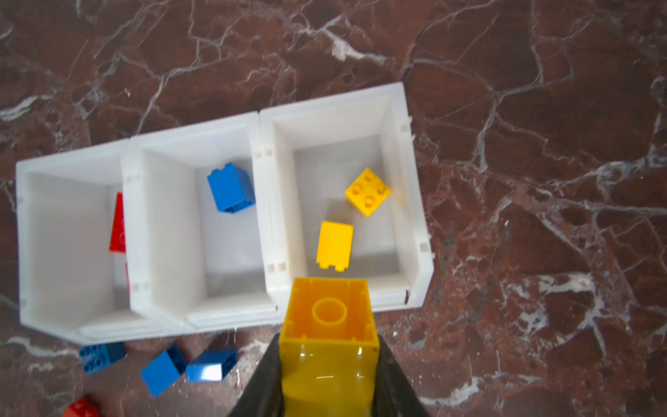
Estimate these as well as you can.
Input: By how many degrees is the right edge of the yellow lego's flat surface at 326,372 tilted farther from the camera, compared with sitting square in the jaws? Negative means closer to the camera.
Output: -3
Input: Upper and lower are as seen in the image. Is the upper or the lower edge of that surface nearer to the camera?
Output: the upper edge
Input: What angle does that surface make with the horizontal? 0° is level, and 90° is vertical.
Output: 15 deg
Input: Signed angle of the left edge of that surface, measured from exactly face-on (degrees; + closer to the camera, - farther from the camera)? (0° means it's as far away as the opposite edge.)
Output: -3
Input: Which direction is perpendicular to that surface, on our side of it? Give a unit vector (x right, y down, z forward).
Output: [-0.01, 0.18, -0.98]
